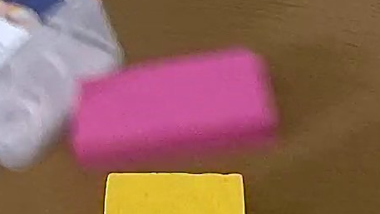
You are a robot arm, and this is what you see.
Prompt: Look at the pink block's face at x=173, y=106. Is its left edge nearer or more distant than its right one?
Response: More distant

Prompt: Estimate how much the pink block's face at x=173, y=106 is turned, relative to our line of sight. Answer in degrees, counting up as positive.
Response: 38

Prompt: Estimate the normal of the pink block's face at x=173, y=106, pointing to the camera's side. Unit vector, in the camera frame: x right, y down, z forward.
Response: x=-0.14, y=-0.60, z=-0.78

